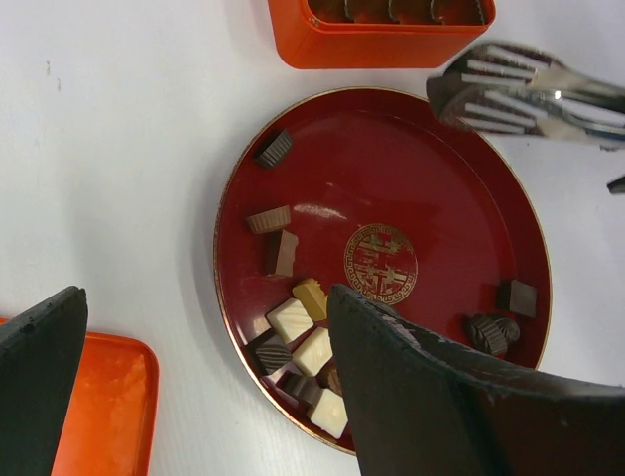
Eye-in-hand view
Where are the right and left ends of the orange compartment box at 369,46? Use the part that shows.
486,49 and 266,43

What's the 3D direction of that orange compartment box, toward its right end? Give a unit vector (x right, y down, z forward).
(0.90, -0.08, 0.43)

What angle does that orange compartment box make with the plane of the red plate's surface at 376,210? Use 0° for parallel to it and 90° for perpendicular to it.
2 deg.

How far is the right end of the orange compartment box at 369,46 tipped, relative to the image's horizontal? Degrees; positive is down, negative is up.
2

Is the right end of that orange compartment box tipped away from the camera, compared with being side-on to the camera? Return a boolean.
True

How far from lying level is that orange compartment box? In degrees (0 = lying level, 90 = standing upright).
1 deg.

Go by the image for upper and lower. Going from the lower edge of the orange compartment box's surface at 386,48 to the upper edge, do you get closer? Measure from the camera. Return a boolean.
True

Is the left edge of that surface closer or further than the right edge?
Closer.

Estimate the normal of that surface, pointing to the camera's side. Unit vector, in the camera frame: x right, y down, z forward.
(0.19, 0.97, -0.16)

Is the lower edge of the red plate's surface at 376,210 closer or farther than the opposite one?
Closer.

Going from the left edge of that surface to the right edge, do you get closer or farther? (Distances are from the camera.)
Farther.

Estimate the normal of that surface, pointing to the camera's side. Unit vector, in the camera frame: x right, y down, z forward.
(0.44, -0.19, -0.88)

